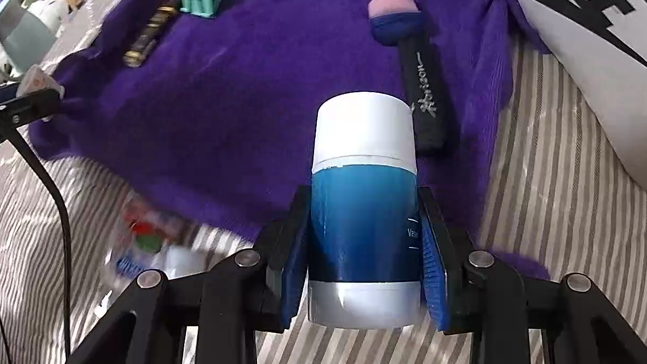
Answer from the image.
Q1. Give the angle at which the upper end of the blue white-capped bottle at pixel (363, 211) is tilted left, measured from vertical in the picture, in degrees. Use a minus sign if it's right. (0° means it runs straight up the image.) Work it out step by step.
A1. Ends: upper (361, 91); lower (365, 329)
Result: 1

